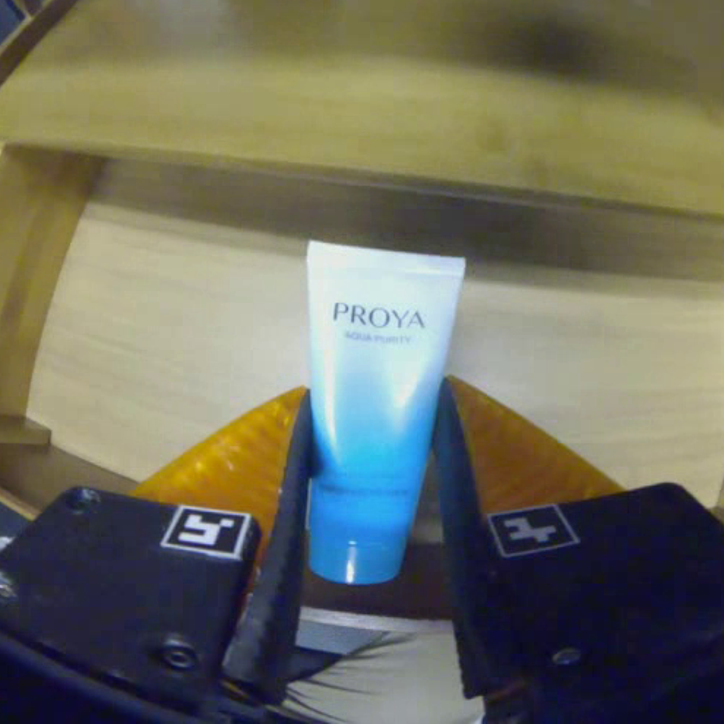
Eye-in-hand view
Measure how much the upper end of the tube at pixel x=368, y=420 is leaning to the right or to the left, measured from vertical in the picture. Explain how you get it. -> Ends: upper x=384, y=247; lower x=353, y=585
Result: to the right by 5°
